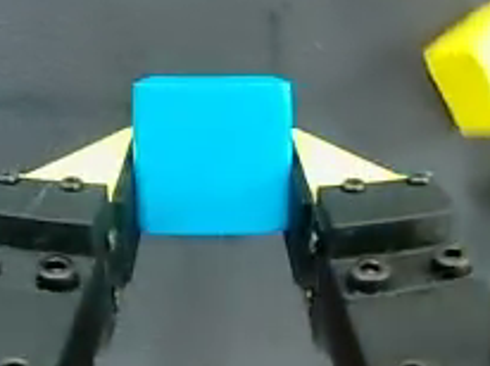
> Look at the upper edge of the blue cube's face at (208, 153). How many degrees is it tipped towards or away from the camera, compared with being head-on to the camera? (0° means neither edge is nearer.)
towards the camera by 4 degrees
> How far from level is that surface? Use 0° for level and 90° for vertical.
7 degrees
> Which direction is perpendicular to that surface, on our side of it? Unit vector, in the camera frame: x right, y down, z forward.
x=0.05, y=0.13, z=-0.99
